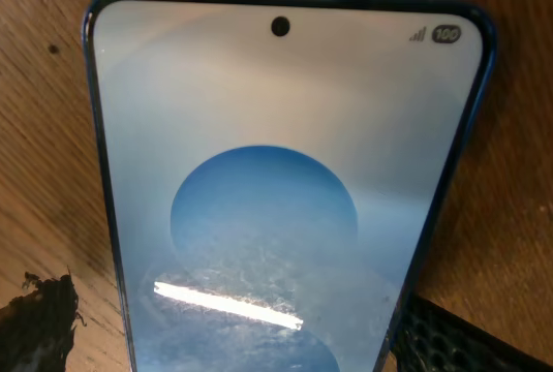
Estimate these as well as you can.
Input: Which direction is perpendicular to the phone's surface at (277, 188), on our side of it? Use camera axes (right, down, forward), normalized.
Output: [-0.01, 0.39, -0.92]
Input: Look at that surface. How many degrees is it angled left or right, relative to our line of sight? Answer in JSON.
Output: {"direction": "left", "degrees": 1}
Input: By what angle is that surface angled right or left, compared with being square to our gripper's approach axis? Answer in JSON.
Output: {"direction": "left", "degrees": 7}
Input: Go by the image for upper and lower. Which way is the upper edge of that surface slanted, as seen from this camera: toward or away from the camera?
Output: Toward.
